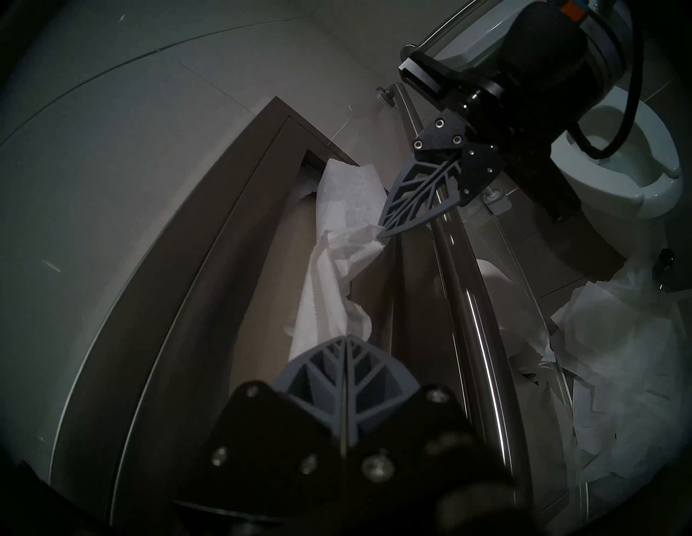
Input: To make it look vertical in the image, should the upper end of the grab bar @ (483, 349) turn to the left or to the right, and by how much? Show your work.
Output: Ends: upper (440, 213); lower (514, 507)
Result: turn it 14° to the right
